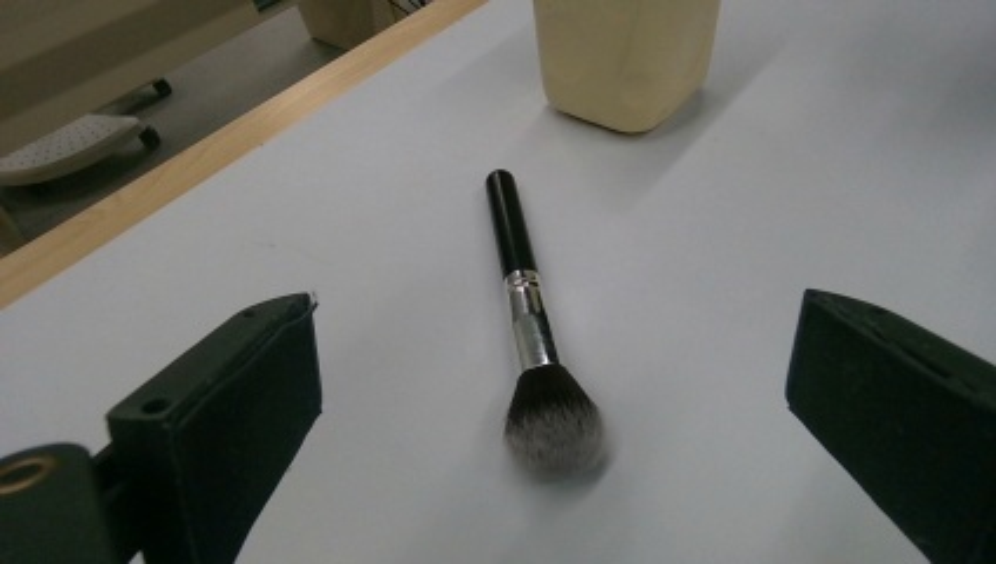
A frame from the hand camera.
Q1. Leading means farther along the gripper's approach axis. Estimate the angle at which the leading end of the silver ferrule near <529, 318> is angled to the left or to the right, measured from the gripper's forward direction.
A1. 8 deg left.

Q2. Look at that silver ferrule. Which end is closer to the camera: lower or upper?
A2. Lower.

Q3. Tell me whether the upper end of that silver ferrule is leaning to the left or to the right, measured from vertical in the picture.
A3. Left.

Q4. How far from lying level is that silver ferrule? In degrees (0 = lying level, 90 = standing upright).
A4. 3 deg.

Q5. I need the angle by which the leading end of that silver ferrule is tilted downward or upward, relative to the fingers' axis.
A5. 30 deg up.

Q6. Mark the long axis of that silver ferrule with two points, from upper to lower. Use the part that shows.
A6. <519, 270> and <539, 367>

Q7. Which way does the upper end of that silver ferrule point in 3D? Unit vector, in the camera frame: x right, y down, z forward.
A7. [-0.12, -0.73, 0.68]

